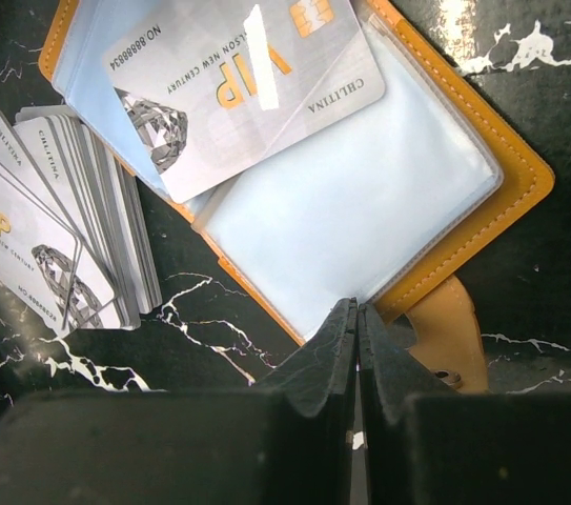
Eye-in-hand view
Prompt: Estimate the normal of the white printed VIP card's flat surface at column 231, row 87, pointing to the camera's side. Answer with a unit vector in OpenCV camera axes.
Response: (-0.49, 0.31, -0.82)

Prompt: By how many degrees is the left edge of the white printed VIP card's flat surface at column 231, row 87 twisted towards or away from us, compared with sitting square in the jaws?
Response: away by 20 deg

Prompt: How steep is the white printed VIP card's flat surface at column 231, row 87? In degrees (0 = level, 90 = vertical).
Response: 3 deg

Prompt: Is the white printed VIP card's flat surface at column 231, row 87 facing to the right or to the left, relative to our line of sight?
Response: left

